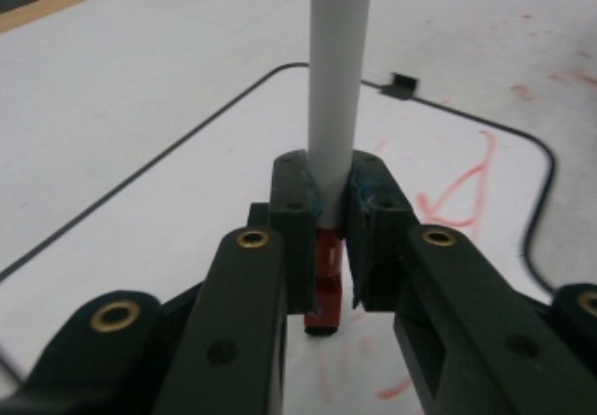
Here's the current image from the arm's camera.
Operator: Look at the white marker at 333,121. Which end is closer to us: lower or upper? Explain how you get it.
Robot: Ends: lower 327,229; upper 341,0
Axis, upper to lower (right, down, forward): (-0.02, 0.89, 0.45)
Result: the upper end
